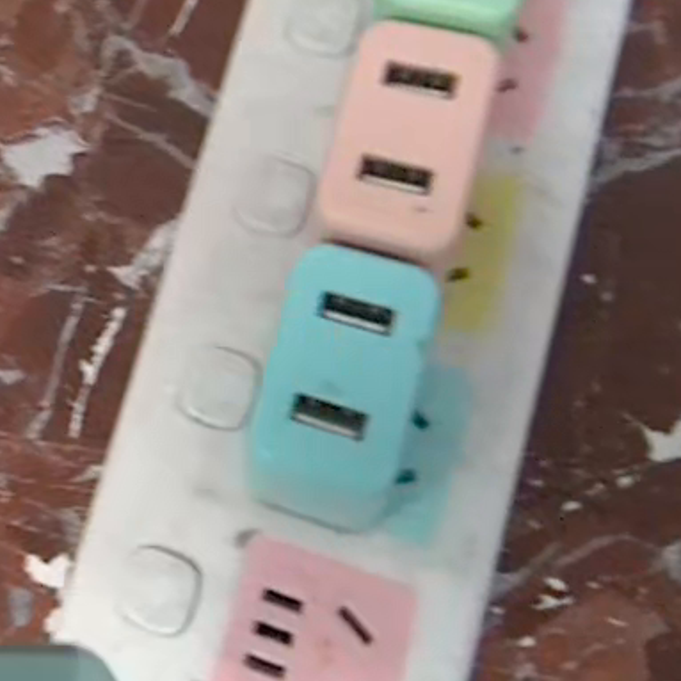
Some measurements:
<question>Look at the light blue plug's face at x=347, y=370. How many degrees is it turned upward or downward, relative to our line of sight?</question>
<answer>13 deg up.</answer>
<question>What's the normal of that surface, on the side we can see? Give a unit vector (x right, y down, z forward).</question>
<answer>[0.03, -0.25, -0.97]</answer>
